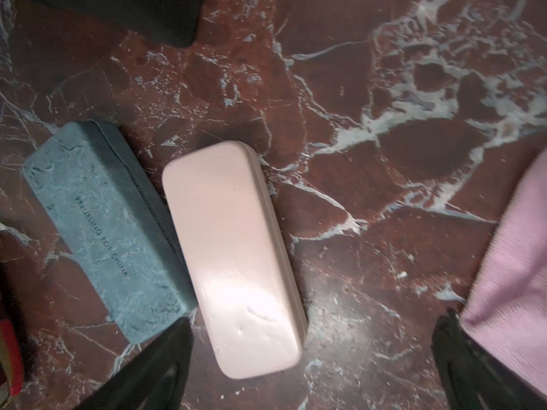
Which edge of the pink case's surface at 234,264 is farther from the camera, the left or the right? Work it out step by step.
Normal (right, down, forward): x=-0.25, y=0.13, z=-0.96
Result: left

